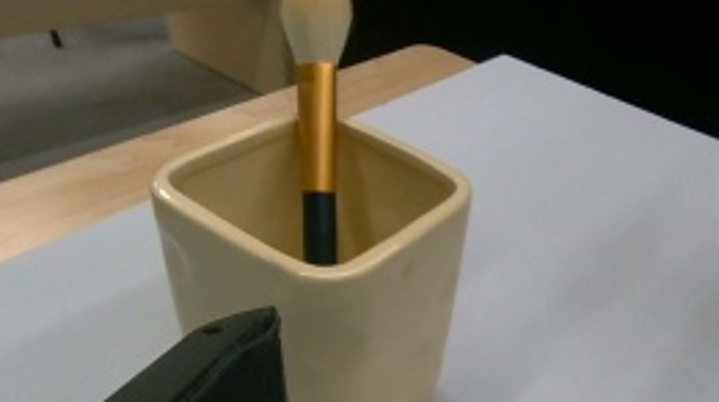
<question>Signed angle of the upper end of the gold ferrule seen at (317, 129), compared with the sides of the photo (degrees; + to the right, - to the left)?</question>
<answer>-1</answer>
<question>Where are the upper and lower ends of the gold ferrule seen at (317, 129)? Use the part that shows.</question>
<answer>(316, 63) and (319, 191)</answer>
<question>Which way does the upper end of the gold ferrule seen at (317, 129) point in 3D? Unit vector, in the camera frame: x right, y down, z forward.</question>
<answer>(0.01, -1.00, 0.04)</answer>
